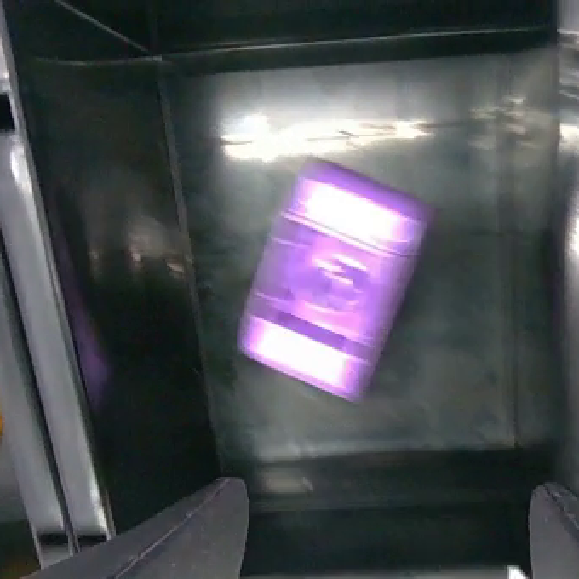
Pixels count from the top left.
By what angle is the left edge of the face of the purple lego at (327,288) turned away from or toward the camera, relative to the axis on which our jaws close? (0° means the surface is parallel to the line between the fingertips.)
Away from the camera by 1 degree

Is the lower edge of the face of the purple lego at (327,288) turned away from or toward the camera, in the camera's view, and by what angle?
0 degrees

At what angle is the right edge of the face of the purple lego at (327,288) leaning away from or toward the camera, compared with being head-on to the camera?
Toward the camera by 7 degrees

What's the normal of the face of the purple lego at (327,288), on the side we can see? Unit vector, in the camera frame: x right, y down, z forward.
[-0.19, 0.00, -0.98]

